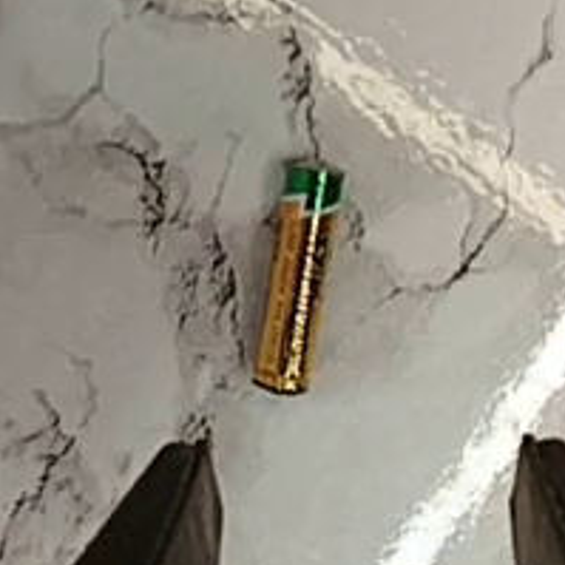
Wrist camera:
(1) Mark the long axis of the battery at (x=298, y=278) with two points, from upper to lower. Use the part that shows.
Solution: (x=317, y=163) and (x=280, y=393)
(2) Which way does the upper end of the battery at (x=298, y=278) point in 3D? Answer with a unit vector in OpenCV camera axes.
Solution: [0.15, -0.96, -0.25]
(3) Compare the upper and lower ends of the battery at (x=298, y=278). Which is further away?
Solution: lower
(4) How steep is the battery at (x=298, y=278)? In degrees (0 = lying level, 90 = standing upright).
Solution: 2°
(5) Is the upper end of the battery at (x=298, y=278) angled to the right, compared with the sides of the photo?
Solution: yes
